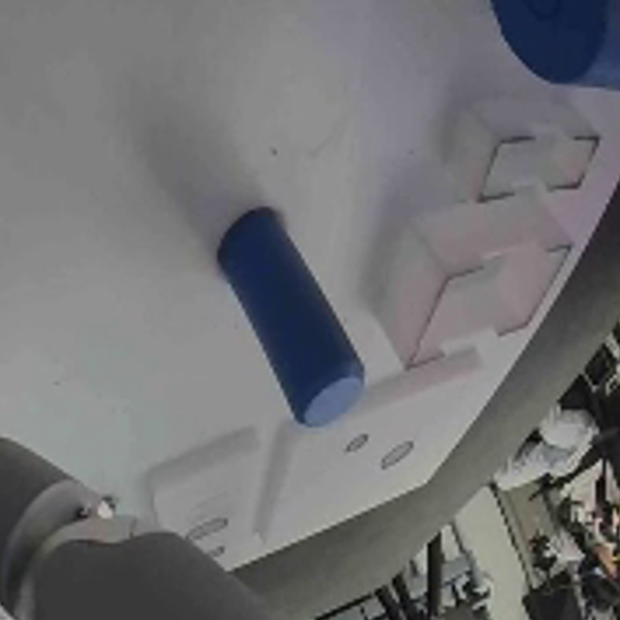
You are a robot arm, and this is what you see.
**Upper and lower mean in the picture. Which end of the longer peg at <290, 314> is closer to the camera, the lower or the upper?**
the lower end

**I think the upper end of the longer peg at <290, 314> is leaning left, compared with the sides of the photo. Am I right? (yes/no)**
yes

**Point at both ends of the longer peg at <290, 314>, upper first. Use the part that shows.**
<234, 220> and <341, 413>

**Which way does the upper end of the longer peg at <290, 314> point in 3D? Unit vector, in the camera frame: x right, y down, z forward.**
[-0.50, -0.72, 0.49]

